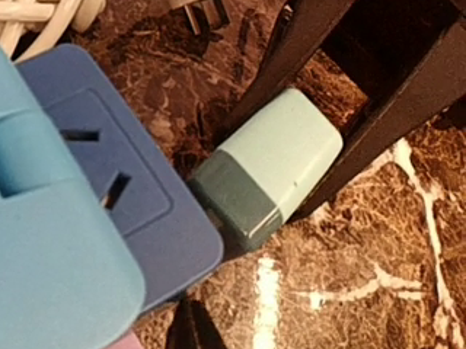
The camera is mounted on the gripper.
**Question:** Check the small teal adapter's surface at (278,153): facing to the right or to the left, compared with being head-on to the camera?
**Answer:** Right.

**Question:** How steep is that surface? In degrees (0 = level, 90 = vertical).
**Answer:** 7 deg.

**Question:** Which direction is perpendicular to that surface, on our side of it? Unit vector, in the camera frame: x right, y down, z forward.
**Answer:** (0.34, -0.33, -0.88)

